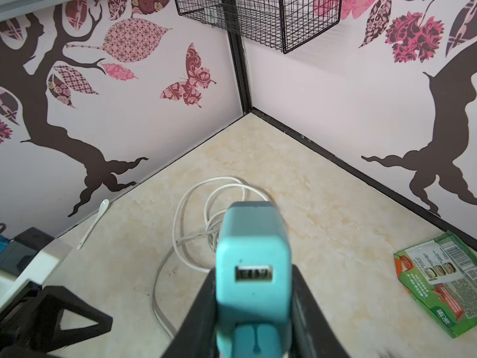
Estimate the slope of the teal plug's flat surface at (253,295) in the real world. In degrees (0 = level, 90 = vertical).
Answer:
47°
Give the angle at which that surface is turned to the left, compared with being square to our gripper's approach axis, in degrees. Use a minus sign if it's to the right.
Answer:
0
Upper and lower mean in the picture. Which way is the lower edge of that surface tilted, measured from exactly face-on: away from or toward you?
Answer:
Away from me
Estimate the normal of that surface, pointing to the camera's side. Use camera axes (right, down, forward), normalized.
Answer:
[-0.05, 0.12, -0.99]
